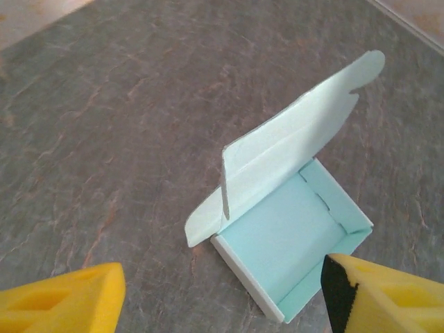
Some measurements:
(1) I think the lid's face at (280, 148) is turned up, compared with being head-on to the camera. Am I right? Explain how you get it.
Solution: Normal (right, down, forward): [0.64, 0.67, -0.38]
Result: No
